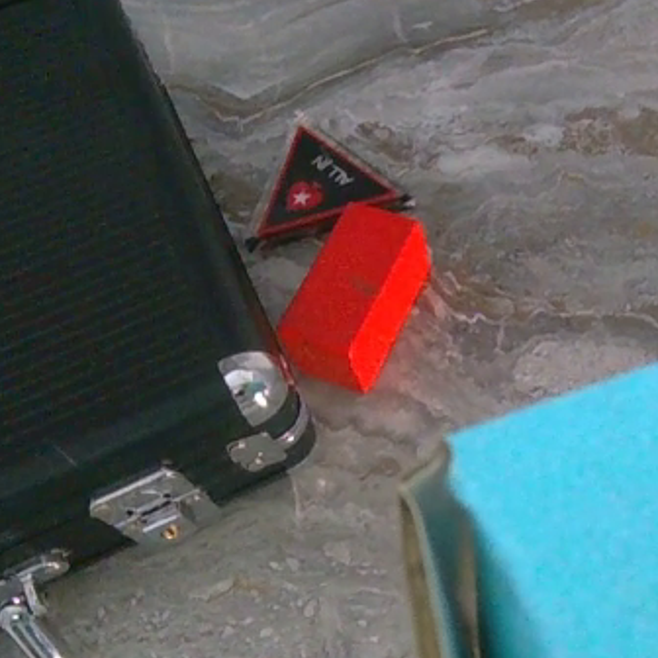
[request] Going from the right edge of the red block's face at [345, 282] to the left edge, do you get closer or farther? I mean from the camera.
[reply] Farther.
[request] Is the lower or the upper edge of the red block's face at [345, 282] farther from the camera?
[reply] The upper edge.
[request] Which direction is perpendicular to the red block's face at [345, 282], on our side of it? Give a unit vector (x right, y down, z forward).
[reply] (-0.21, -0.51, -0.83)
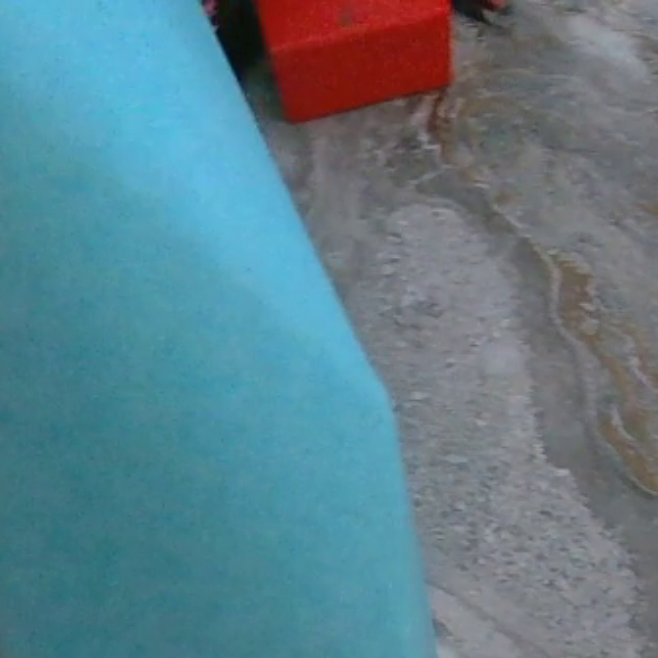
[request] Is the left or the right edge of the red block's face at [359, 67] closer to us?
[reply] The left edge.
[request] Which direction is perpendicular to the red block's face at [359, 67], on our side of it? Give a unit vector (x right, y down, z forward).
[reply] (0.20, 0.80, -0.56)
